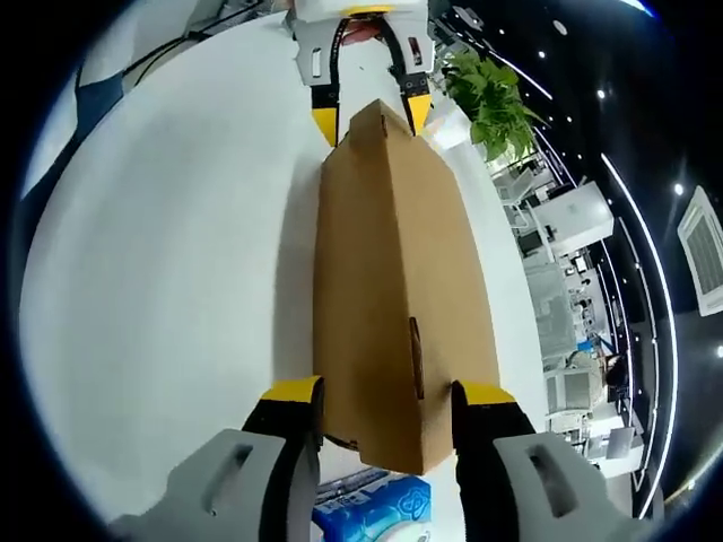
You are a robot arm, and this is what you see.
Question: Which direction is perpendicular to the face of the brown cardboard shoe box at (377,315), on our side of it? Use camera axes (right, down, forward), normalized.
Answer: (-0.78, -0.24, -0.58)

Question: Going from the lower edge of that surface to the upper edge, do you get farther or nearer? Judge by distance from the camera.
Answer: Farther

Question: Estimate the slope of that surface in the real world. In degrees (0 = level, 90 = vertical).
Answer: 88 degrees

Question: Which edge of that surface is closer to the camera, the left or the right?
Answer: Right

